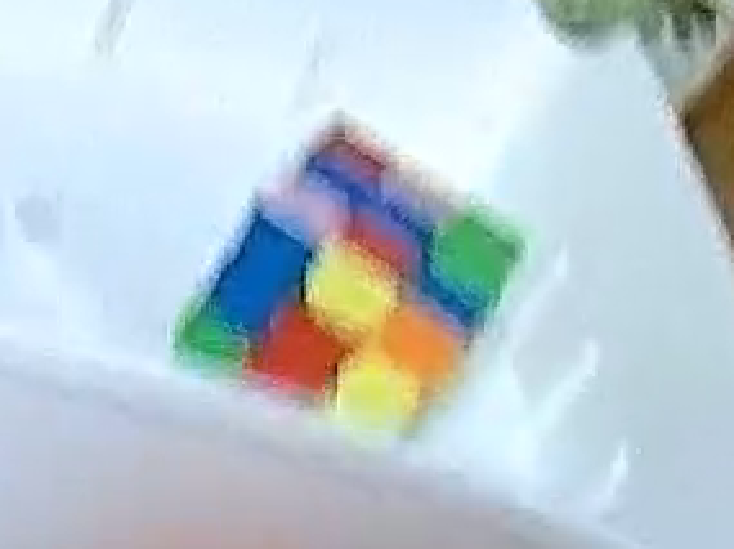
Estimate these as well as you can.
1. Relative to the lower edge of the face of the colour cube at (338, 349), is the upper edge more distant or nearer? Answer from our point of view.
Nearer.
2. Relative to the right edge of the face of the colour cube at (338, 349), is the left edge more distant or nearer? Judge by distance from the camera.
More distant.
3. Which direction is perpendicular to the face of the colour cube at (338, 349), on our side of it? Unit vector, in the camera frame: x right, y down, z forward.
[-0.35, 0.41, -0.85]
